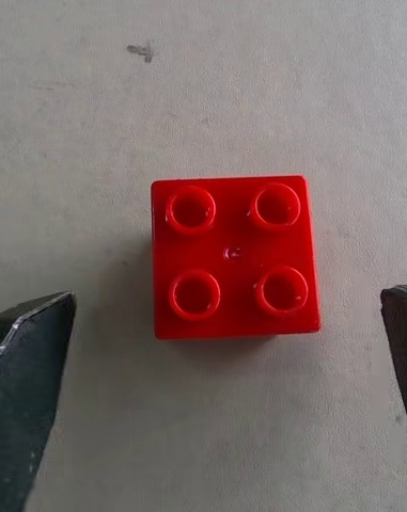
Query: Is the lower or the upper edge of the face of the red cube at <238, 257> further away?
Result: Upper.
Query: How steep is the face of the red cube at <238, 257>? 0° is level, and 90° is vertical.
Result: 4°.
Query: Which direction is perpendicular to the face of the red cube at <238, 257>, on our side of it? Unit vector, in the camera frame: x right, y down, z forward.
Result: (0.04, -0.17, -0.98)
